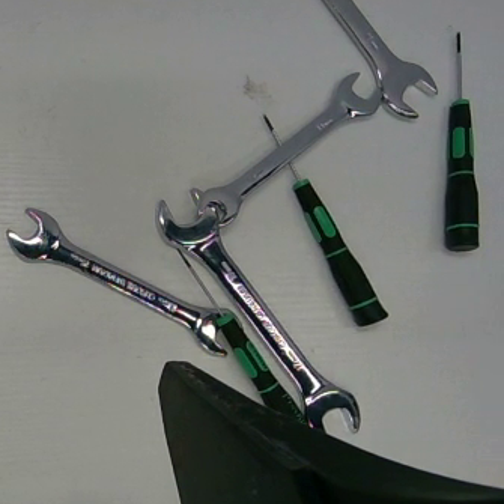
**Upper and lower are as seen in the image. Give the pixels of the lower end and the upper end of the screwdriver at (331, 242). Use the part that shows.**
(373, 323) and (289, 163)

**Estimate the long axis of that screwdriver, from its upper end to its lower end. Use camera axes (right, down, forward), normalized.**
x=0.44, y=0.90, z=-0.07

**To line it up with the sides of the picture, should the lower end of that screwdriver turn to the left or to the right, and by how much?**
Turn it to the left by 28°.

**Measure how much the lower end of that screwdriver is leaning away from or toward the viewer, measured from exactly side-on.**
Toward the viewer by 2°.

